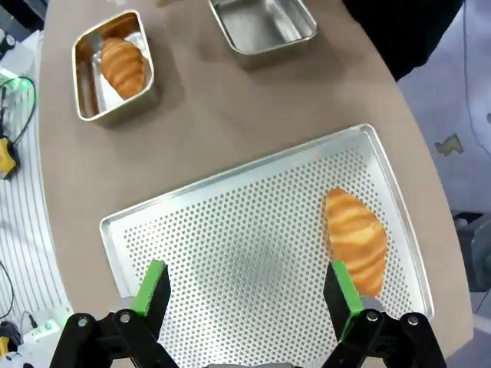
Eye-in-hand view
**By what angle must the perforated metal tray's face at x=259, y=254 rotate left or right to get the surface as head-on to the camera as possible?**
Turn it right by 1°

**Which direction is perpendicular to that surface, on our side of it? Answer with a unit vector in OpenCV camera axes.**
(-0.06, -0.16, -0.98)

